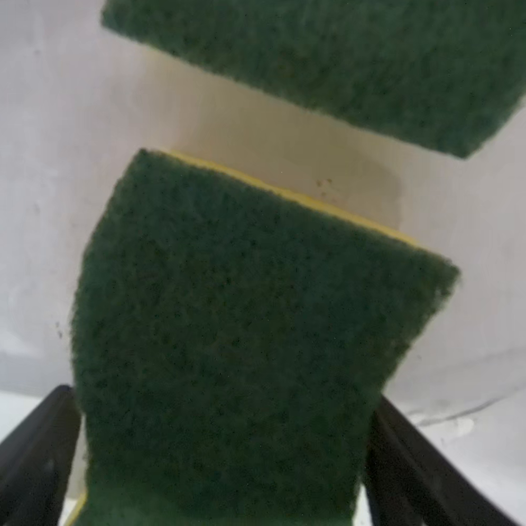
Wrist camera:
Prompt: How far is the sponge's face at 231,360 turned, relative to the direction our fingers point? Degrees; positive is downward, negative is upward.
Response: -13

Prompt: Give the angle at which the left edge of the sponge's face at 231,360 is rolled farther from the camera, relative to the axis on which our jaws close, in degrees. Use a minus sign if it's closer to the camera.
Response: -1

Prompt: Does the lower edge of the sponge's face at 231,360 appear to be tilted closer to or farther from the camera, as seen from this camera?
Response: farther from the camera

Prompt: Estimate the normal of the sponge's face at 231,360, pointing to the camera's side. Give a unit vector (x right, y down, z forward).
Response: x=0.13, y=0.38, z=-0.92

